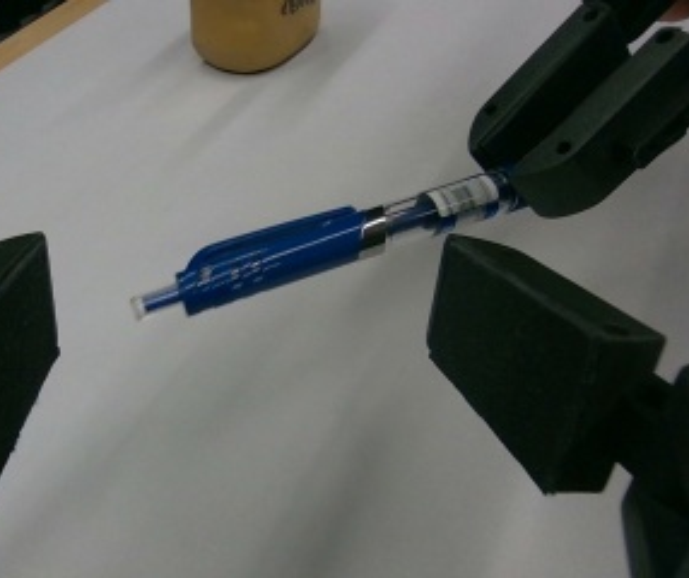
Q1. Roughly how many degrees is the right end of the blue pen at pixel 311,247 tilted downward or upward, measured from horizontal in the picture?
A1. Up by 17 degrees.

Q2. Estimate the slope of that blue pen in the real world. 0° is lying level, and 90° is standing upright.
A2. 6 degrees.

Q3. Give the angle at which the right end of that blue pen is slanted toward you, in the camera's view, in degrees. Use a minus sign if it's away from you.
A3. -23

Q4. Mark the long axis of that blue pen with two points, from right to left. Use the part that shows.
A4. 518,185 and 132,301

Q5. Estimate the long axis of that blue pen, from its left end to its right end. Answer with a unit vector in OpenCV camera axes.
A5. (0.88, -0.29, 0.38)

